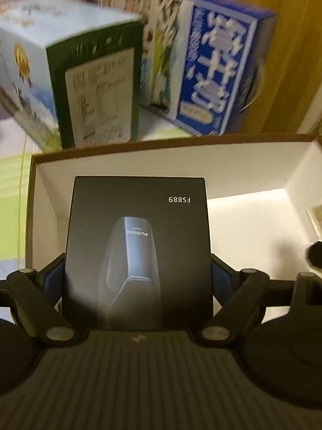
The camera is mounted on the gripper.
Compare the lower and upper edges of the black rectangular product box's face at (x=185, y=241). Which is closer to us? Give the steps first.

Normal (right, down, forward): (0.07, -0.38, -0.92)
Result: Lower

